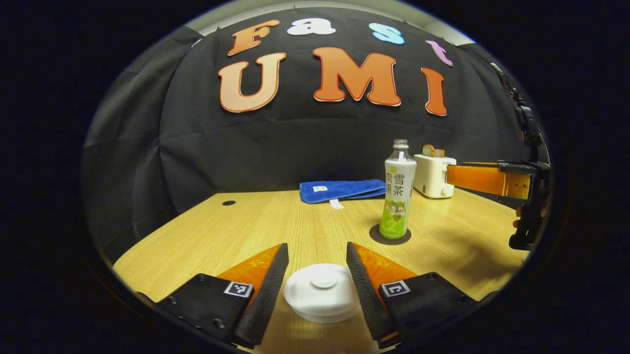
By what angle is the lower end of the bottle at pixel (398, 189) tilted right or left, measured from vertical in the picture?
Left by 5°
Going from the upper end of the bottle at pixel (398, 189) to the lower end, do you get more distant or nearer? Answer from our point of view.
More distant
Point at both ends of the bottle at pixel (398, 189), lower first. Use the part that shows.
(390, 239) and (399, 139)
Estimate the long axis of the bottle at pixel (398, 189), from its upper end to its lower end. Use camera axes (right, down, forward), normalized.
[0.07, 0.98, 0.21]
